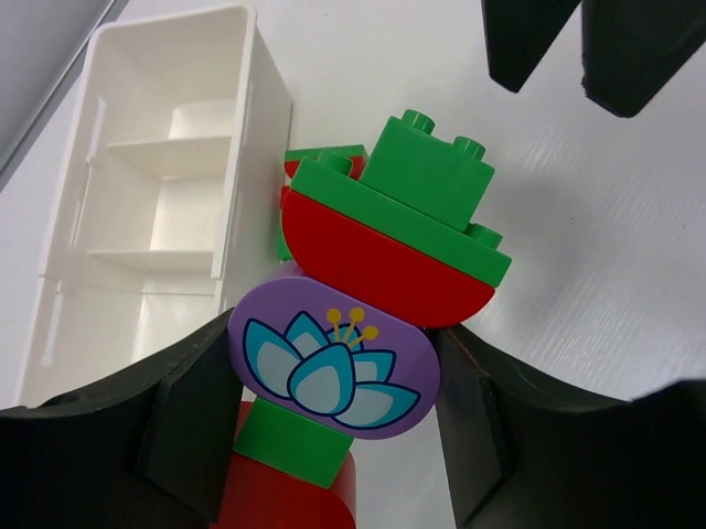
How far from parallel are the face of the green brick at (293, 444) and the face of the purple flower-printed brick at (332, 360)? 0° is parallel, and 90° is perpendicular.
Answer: 5 degrees
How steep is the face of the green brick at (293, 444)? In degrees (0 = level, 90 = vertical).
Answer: 26 degrees
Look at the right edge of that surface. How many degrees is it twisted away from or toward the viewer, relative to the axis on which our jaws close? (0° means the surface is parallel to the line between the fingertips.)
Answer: Toward the viewer by 1 degree
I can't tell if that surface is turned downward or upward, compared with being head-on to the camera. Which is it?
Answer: Downward
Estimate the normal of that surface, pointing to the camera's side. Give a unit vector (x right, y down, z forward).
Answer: (-0.03, 0.16, -0.99)
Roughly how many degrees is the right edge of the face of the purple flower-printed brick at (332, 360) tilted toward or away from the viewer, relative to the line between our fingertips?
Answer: Toward the viewer by 1 degree
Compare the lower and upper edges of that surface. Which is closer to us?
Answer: The upper edge
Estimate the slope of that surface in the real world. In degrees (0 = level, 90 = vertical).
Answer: 31 degrees
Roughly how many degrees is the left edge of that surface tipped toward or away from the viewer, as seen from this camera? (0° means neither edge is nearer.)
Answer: Away from the viewer by 4 degrees
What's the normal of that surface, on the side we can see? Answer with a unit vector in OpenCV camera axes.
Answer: (-0.02, 0.25, -0.97)
